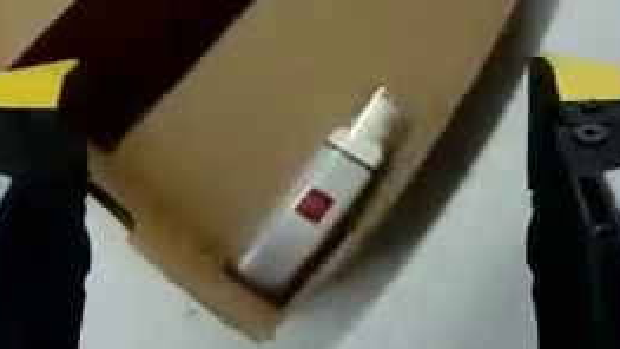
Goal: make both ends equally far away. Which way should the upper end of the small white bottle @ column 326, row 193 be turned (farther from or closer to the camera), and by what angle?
Turn it closer to the camera by 7°
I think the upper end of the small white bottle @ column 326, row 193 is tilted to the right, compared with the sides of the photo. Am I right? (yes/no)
Yes
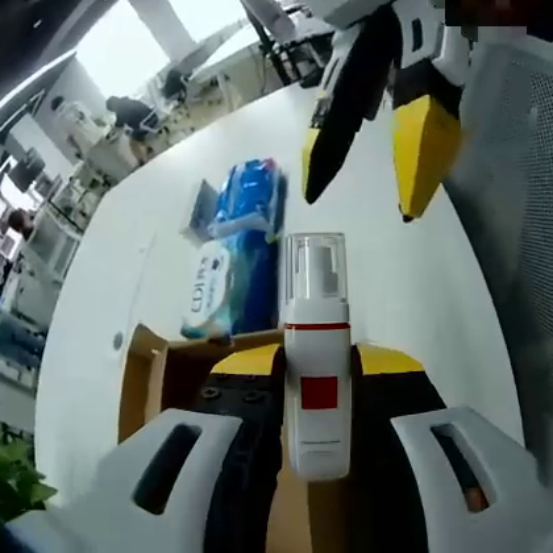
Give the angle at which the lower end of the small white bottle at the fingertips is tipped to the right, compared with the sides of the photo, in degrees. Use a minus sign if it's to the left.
0
